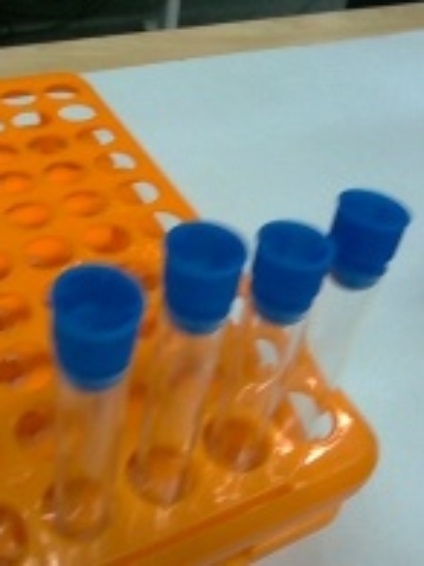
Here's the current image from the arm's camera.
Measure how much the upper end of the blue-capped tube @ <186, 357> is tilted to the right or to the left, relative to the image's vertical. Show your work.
Ends: upper <215, 224>; lower <154, 501>
Result: Right by 12 degrees
